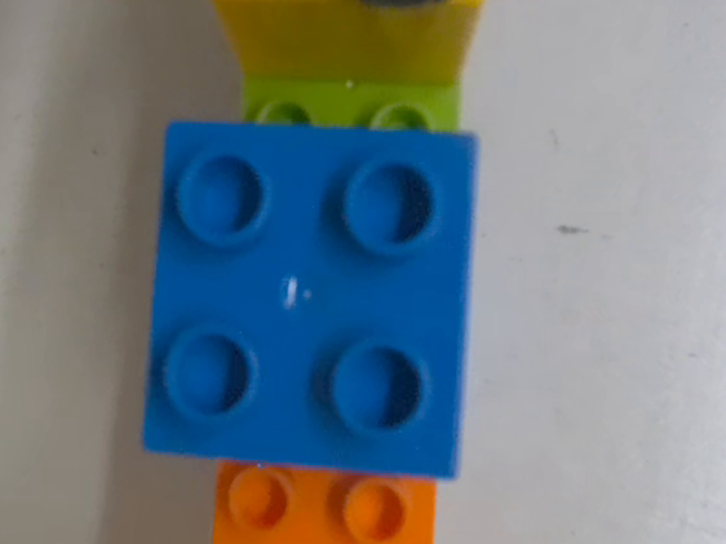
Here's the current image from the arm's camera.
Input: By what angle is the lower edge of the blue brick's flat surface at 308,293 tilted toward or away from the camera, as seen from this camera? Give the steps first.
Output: Normal (right, down, forward): x=-0.06, y=0.00, z=-1.00
Result: 2 degrees away
